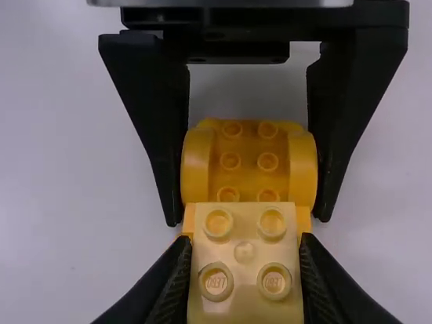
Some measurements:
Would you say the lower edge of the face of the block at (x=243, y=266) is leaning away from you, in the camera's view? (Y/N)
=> N
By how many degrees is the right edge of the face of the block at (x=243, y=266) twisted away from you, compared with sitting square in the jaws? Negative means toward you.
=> 2
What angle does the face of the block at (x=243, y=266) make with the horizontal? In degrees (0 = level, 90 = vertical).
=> 1 degree
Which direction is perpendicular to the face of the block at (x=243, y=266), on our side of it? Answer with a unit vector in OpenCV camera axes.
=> (-0.06, -0.45, -0.89)
